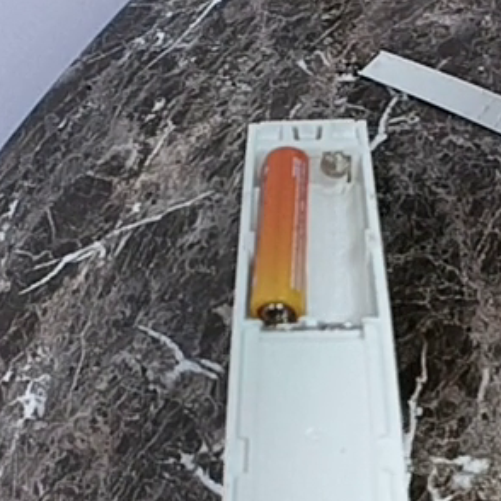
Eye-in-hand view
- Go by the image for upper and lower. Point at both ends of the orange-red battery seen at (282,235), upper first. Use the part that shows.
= (289,147) and (275,323)
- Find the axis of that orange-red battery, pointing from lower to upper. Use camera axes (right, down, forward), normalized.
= (0.10, -0.77, 0.63)
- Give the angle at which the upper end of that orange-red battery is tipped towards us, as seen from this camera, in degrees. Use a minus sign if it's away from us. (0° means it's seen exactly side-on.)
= -42
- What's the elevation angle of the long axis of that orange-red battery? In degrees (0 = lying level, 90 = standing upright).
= 7 degrees
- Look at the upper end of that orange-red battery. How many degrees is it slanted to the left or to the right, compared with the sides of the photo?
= Right by 5 degrees
